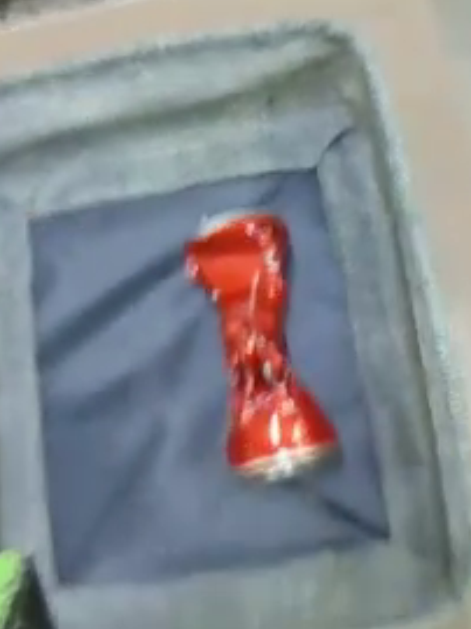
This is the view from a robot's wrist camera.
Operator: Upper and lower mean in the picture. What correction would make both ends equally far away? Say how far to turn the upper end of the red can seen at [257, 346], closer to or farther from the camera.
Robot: turn it closer to the camera by 20 degrees
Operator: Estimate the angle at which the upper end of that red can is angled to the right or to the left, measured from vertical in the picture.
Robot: left by 12 degrees
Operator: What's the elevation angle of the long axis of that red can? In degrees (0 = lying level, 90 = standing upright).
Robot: 3 degrees
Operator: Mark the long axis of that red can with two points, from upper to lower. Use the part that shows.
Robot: [230, 216] and [283, 476]
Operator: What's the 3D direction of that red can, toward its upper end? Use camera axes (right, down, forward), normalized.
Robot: [-0.18, -0.91, 0.38]
